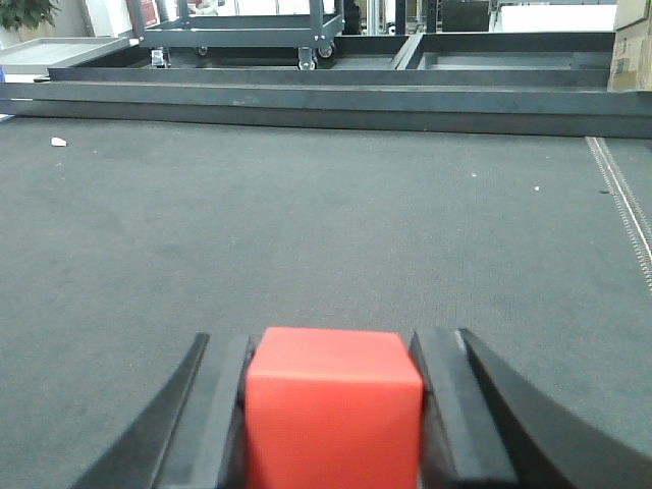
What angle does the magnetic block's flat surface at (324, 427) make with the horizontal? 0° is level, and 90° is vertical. 63 degrees
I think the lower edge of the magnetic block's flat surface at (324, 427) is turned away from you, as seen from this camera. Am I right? yes
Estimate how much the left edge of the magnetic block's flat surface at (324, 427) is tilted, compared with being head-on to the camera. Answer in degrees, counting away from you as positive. 0
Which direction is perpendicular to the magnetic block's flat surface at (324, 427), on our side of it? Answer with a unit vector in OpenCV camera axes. x=0.00, y=0.13, z=-0.99
